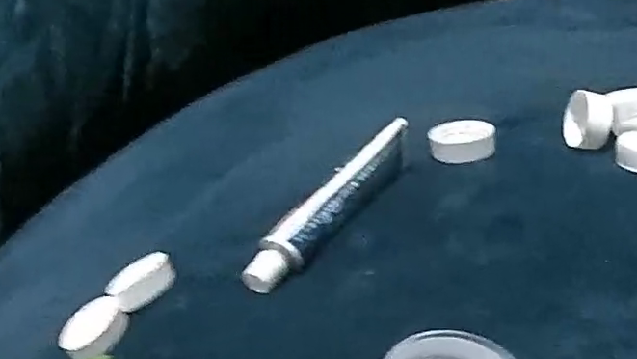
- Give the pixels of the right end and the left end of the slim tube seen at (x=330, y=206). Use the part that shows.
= (x=415, y=129) and (x=250, y=291)
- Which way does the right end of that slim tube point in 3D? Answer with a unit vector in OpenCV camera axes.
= [0.59, -0.58, 0.56]
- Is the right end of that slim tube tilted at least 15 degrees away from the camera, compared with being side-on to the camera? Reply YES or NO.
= YES
